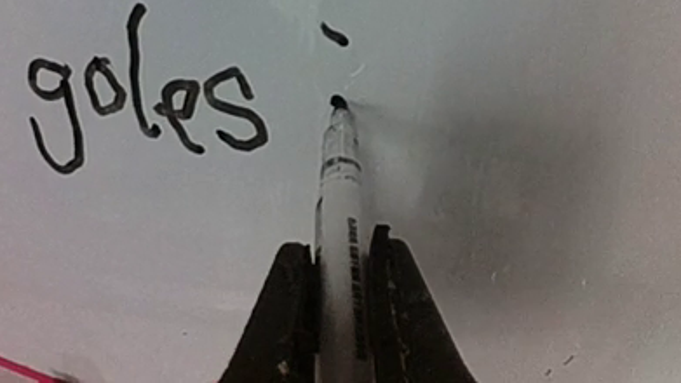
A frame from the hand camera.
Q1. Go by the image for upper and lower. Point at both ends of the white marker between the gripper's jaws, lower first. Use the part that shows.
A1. (343, 382) and (338, 96)

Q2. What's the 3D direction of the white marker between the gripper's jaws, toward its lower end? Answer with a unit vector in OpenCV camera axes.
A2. (0.01, 0.56, -0.83)

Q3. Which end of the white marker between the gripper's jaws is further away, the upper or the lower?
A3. the upper end

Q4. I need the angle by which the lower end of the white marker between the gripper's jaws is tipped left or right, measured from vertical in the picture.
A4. 1 deg right

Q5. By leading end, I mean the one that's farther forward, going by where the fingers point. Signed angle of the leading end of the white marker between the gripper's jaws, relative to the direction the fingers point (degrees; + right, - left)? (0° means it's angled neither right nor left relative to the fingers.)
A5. 0

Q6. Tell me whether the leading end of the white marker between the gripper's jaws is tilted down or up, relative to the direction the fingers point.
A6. down

